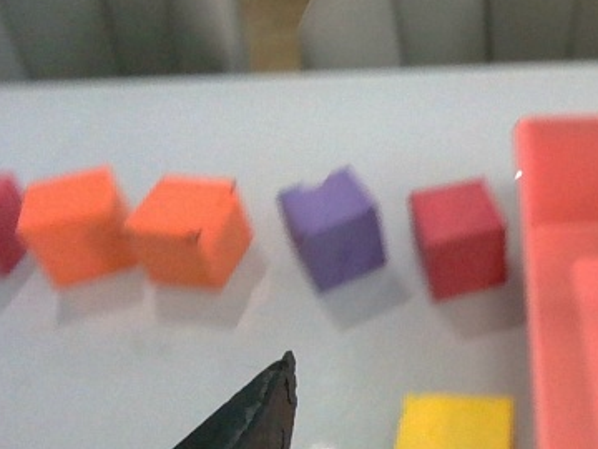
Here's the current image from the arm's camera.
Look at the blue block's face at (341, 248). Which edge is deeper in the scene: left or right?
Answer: Right
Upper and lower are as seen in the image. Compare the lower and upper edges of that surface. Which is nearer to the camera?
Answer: Upper
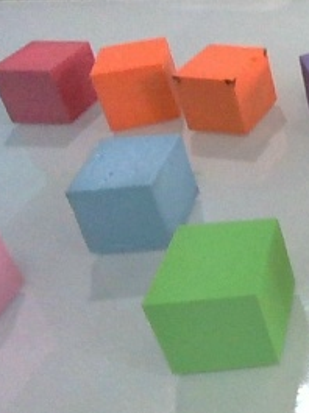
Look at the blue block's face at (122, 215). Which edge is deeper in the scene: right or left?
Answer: Left
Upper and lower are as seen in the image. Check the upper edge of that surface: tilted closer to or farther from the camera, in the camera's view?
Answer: Closer
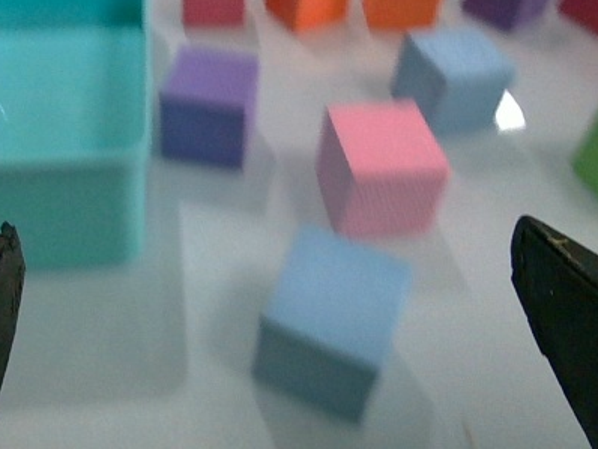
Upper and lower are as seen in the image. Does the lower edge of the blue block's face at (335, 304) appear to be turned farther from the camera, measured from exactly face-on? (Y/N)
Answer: N
